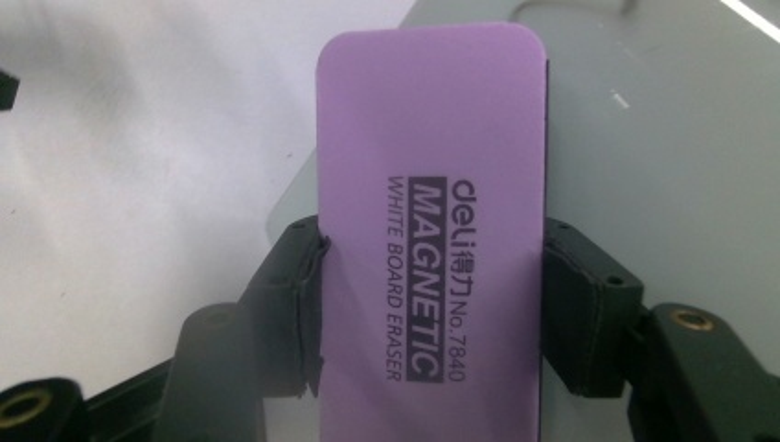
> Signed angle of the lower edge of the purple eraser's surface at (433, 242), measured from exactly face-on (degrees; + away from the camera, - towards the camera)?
5
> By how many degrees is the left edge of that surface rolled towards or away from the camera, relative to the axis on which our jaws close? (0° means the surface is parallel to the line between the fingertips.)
9 deg away from the camera.
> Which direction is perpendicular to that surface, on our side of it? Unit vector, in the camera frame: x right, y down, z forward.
(-0.15, 0.03, -0.99)
